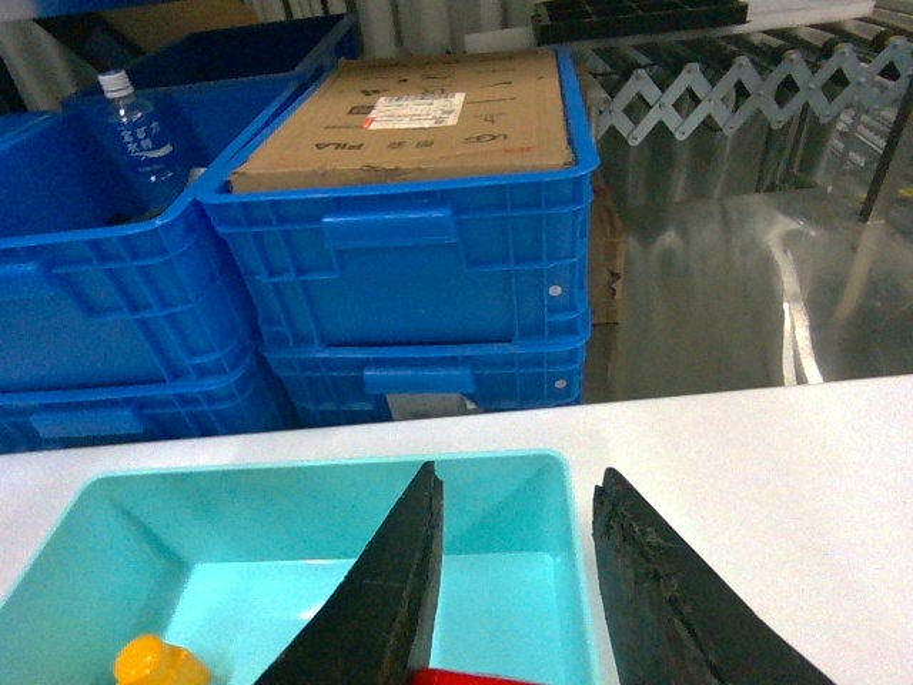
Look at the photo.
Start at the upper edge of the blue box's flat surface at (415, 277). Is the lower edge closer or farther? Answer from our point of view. Farther
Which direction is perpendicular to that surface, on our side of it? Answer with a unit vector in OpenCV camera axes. x=-0.07, y=0.63, z=-0.78
